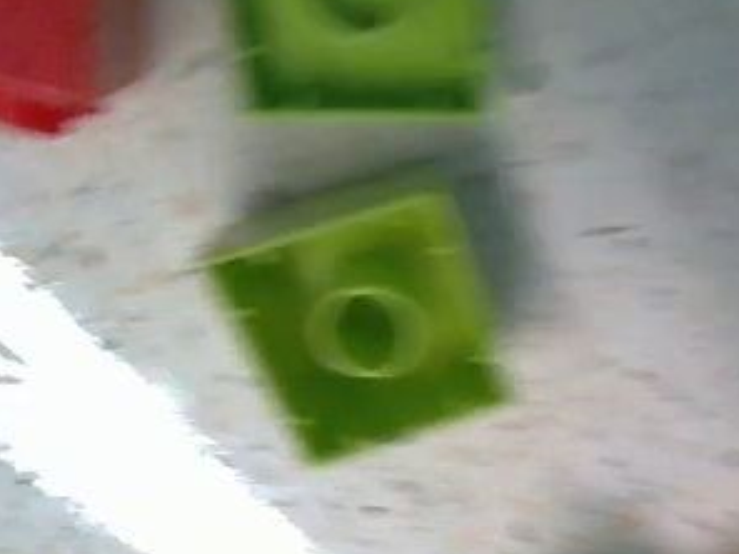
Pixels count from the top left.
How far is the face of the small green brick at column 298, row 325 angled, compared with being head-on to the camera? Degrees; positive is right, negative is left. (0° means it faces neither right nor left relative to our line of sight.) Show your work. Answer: Normal (right, down, forward): (-0.01, 0.22, -0.98)
Result: -4
